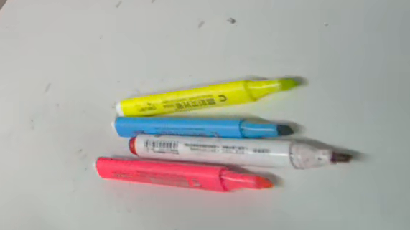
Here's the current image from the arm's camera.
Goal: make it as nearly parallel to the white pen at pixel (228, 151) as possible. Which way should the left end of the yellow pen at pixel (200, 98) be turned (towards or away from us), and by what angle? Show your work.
Ends: left (117, 110); right (297, 84)
Axis, right to left (right, down, forward): [-0.90, 0.16, 0.40]
Other ends: left (129, 146); right (350, 158)
Other axis, right to left: [-0.89, 0.05, 0.44]
Result: turn it 3 deg away from us
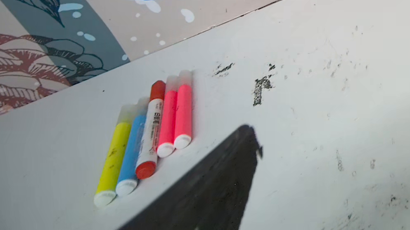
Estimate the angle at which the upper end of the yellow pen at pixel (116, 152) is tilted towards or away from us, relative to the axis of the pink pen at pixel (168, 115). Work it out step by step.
Ends: upper (129, 105); lower (100, 207)
Axis, lower to upper (right, down, forward): [-0.09, -0.61, 0.79]
Other ends: upper (173, 75); lower (164, 157)
Other axis, lower to upper: [-0.09, -0.60, 0.79]
Result: 0 deg
